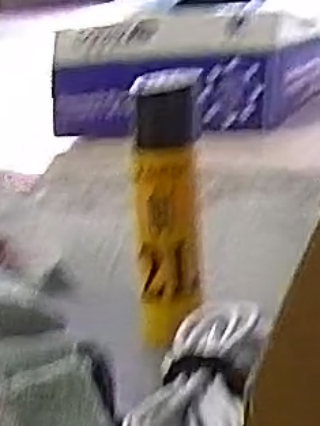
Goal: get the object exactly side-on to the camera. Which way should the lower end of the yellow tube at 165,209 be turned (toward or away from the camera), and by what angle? Turn it 15° toward the camera.
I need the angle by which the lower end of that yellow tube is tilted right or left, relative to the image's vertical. 2° right.
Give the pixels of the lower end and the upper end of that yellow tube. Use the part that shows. 174,345 and 164,72
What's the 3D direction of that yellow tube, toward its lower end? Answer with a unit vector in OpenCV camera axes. [0.10, 0.96, 0.25]
